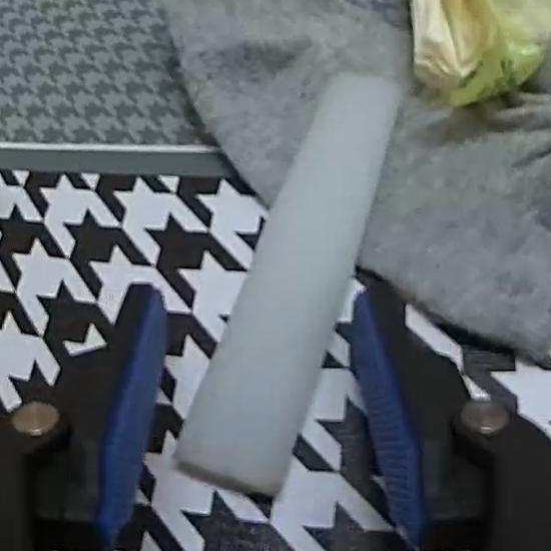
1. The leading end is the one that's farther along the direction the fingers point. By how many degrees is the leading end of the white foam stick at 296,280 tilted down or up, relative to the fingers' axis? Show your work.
Ends: upper 364,71; lower 223,485
Axis, lower to upper (right, down, forward): (0.31, -0.87, 0.38)
Fingers: (-0.03, -0.46, 0.89)
Result: up by 40 degrees
